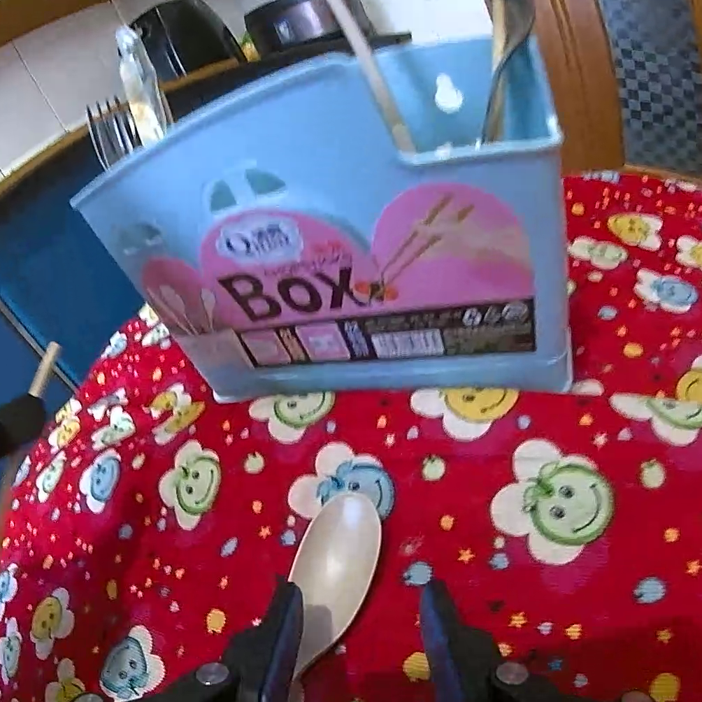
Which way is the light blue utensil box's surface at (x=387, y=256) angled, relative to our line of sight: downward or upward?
down

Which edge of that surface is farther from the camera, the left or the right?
left

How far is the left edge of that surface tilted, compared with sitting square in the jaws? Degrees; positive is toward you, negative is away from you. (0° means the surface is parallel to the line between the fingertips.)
-12

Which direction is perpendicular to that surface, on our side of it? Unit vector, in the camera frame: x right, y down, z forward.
[-0.21, 0.66, -0.72]

